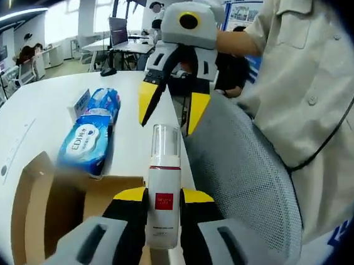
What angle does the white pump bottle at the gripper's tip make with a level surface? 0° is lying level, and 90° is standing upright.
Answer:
25°.
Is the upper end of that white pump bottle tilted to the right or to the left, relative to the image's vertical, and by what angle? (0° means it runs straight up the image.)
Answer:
3° right.
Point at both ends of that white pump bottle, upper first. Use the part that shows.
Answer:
(167, 124) and (161, 249)
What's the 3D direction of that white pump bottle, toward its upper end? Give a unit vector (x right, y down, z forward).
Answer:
[0.01, -0.94, 0.34]
